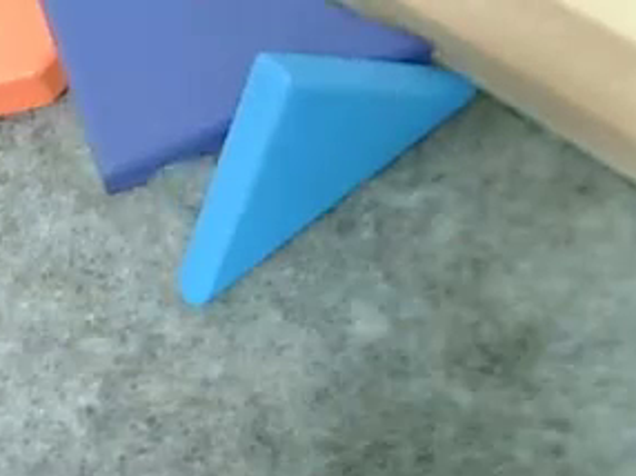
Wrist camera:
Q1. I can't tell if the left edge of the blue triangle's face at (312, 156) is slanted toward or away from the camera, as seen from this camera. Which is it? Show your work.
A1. Normal (right, down, forward): [0.56, 0.60, -0.58]
Result: Toward the camera.

